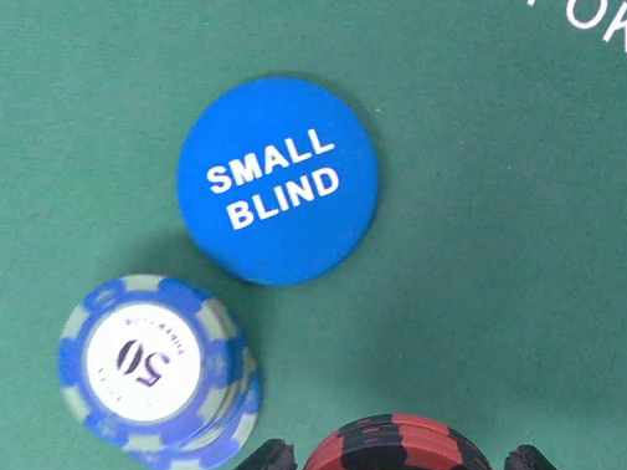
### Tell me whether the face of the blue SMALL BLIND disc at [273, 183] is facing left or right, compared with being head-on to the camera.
Left.

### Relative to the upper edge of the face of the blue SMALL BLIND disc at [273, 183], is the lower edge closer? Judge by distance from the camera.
Yes.

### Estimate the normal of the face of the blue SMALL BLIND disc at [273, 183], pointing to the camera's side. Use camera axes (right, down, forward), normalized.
[-0.20, -0.08, -0.98]

